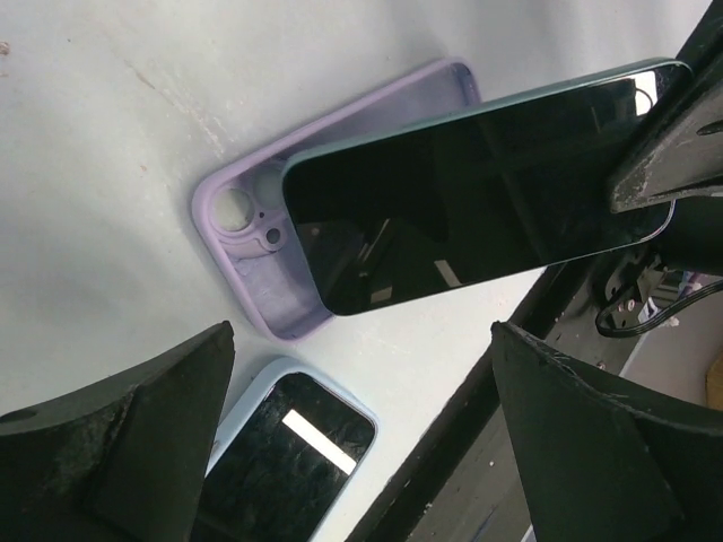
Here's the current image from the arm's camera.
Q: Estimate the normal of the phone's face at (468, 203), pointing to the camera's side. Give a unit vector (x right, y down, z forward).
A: (0.10, 0.50, -0.86)
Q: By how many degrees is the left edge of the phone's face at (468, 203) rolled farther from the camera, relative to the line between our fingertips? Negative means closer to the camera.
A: -6
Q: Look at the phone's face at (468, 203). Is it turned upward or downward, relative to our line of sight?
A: downward
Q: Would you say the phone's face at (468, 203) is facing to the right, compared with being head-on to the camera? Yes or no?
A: yes
